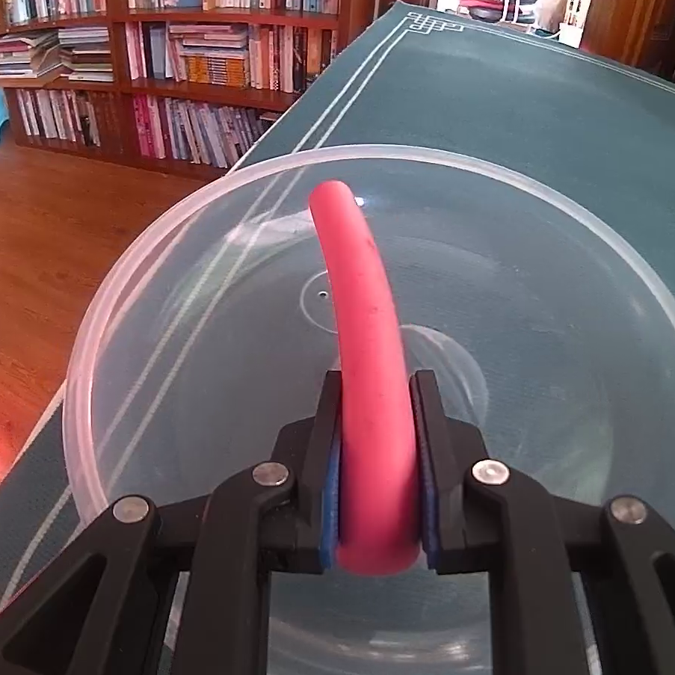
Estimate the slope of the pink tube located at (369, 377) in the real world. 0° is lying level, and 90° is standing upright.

3°

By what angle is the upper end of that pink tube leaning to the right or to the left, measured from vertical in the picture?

left by 7°

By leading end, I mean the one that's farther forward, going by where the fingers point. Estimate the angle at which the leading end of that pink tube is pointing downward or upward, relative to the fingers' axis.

up by 35°

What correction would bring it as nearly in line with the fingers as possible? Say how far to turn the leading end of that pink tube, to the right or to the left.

turn it right by 8°

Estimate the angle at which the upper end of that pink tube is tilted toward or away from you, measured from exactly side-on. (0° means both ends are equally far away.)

away by 32°

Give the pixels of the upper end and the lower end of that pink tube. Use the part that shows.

(346, 179) and (394, 573)

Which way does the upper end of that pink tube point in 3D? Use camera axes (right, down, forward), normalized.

x=-0.07, y=-0.85, z=0.52

